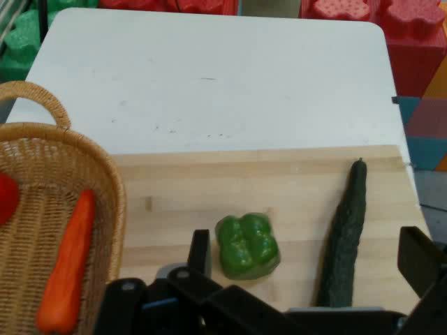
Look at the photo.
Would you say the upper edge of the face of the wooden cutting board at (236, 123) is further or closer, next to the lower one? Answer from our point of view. Further
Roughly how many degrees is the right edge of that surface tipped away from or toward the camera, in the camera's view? 1° away
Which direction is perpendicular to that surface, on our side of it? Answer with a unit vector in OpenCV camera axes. (0.00, -0.59, -0.81)
